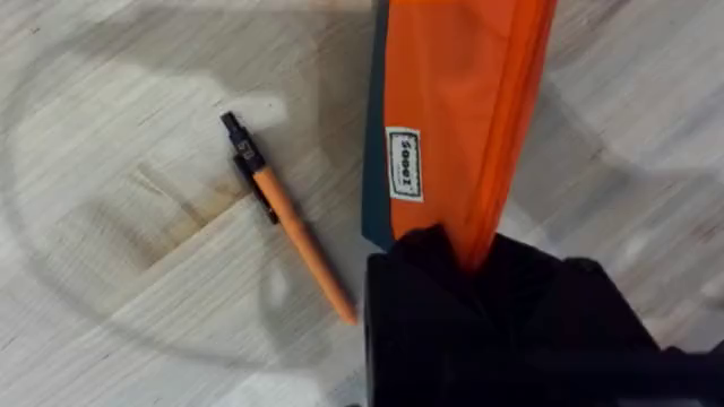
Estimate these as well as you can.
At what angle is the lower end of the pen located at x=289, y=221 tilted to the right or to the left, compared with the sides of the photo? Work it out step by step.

Ends: lower x=354, y=323; upper x=222, y=115
Result: Right by 32°.

